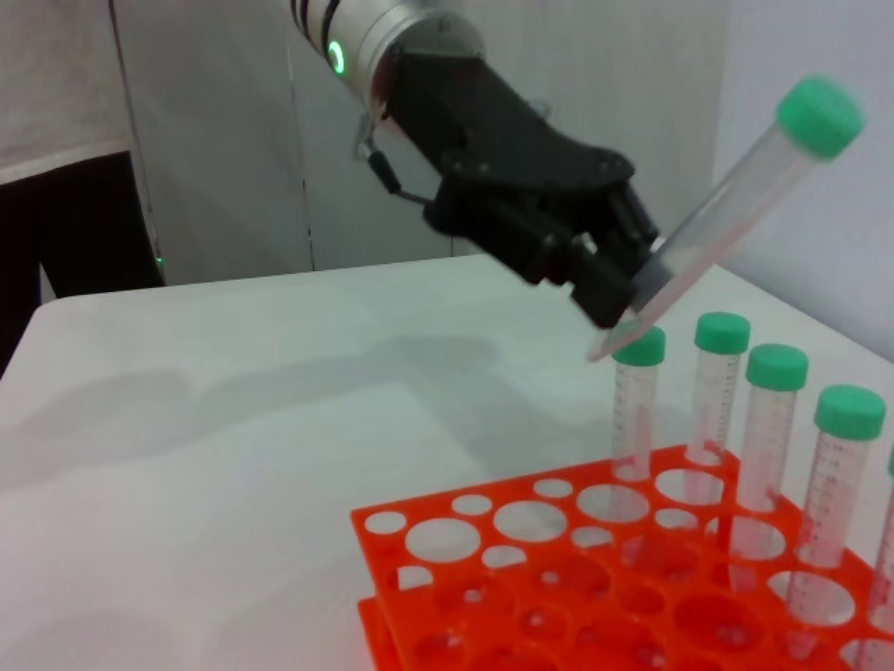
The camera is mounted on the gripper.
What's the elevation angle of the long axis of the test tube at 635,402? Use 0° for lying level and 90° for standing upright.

81°

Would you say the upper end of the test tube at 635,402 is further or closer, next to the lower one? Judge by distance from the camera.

closer

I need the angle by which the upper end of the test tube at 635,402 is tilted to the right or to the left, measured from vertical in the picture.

to the right by 4°

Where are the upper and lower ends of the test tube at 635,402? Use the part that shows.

641,325 and 629,480

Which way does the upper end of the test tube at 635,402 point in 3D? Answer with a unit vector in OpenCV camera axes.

(-0.06, -0.84, -0.54)

